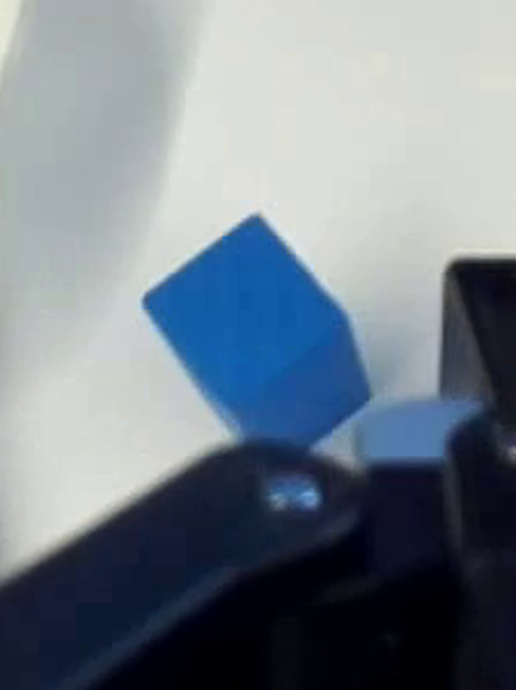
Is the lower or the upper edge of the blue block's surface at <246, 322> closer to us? lower
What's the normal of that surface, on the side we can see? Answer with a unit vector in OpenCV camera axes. [-0.06, -0.28, -0.96]
